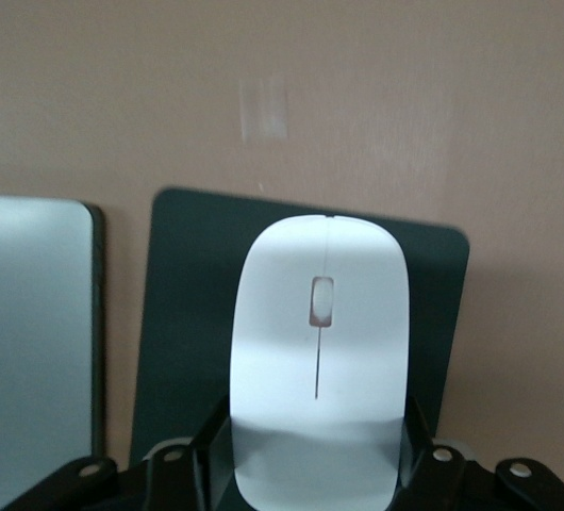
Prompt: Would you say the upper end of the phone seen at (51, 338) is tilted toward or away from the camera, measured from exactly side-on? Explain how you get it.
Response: Ends: upper (47, 199); lower (54, 490)
Axis, lower to upper (right, down, forward): (0.03, -0.99, -0.10)
Result: Toward

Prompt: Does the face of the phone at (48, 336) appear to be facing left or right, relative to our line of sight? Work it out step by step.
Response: Normal (right, down, forward): (-0.20, 0.09, -0.98)
Result: Left

